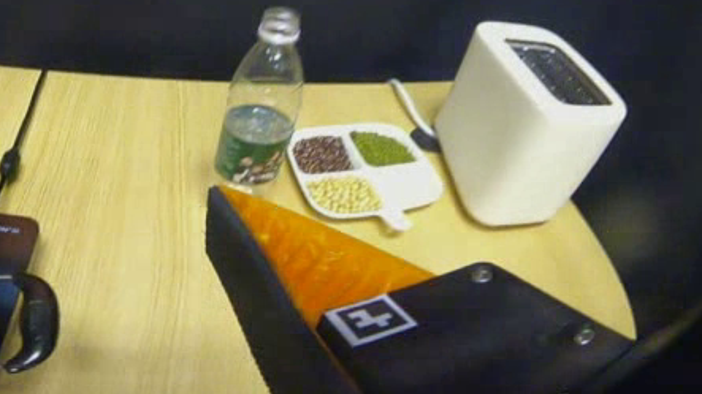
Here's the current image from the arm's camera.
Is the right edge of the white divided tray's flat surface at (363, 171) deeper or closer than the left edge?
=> deeper
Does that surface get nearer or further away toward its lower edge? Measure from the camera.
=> nearer
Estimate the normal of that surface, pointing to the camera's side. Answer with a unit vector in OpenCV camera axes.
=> (0.28, -0.65, -0.70)
